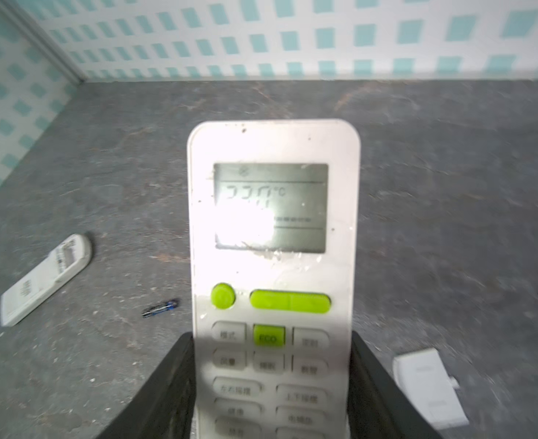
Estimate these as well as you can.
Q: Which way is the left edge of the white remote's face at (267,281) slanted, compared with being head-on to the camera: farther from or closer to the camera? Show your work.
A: Normal (right, down, forward): [-0.13, 0.12, -0.98]
Result: farther from the camera
